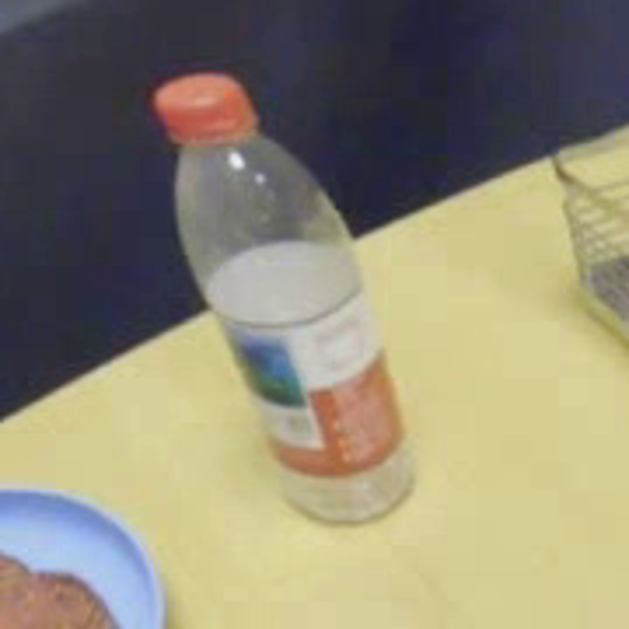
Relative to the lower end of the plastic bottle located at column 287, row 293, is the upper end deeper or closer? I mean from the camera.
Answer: closer
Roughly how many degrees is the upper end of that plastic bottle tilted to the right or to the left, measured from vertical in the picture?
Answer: to the left by 21°
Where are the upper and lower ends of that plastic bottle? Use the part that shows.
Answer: column 188, row 75 and column 361, row 521
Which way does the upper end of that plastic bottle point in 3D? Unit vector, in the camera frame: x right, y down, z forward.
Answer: [-0.22, -0.86, -0.47]
